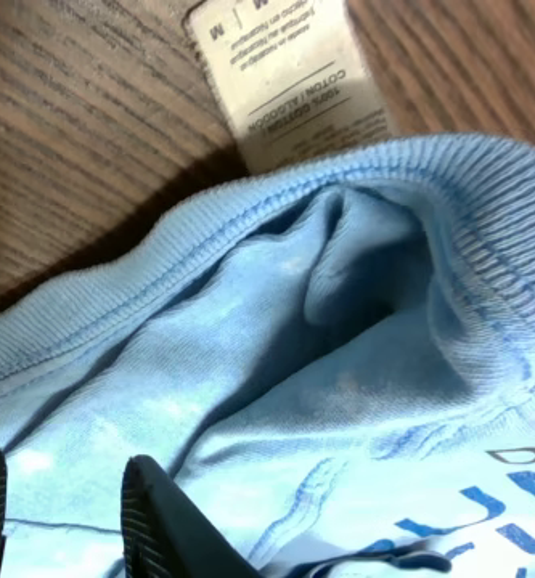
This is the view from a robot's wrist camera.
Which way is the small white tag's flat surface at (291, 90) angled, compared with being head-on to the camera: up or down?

down

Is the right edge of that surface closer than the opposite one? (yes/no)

no

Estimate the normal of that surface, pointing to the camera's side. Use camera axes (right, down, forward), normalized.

[0.42, 0.55, -0.73]

